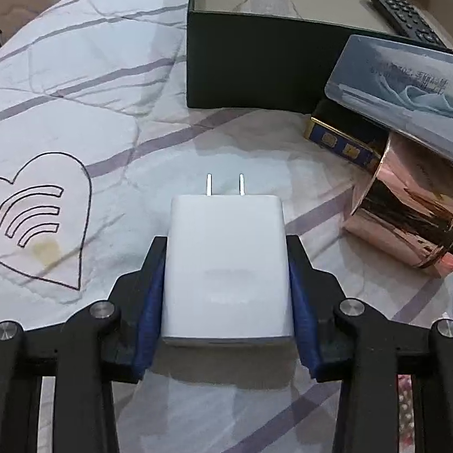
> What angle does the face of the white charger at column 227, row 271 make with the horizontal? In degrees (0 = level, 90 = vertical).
4°.
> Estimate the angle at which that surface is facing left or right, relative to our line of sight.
Right by 1°.
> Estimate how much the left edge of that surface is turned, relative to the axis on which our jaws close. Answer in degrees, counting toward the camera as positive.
0
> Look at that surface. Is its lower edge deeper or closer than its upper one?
Closer.
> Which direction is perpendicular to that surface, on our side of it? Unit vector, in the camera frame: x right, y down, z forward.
x=0.02, y=-0.47, z=-0.88
